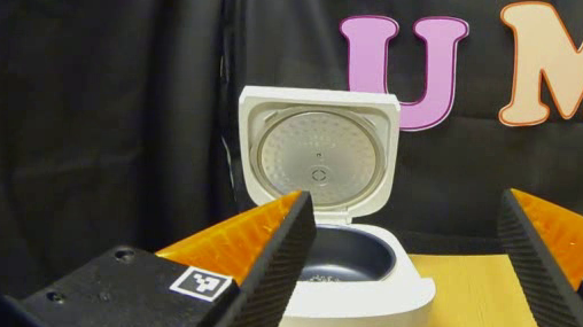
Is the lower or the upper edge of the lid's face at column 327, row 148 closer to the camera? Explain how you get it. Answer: Normal (right, down, forward): (-0.08, 0.60, -0.80)
Result: upper
